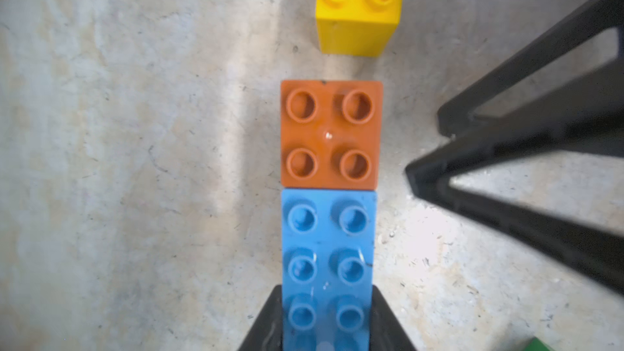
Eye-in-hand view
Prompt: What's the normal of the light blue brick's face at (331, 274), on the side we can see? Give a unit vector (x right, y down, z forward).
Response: [-0.04, 0.16, -0.99]

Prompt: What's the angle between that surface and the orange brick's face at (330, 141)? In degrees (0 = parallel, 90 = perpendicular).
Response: 1 deg

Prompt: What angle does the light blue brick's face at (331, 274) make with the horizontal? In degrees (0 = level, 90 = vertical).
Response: 3 deg

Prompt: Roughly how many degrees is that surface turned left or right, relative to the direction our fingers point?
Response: left by 1 deg

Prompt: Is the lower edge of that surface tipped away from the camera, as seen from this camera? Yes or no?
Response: yes

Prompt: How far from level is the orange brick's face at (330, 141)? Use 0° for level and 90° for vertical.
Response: 4 deg

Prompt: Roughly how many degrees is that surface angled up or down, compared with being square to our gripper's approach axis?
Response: up by 21 deg

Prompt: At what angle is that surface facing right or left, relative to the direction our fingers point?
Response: left by 2 deg

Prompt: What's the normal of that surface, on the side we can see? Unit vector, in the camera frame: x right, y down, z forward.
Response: [-0.05, 0.14, -0.99]

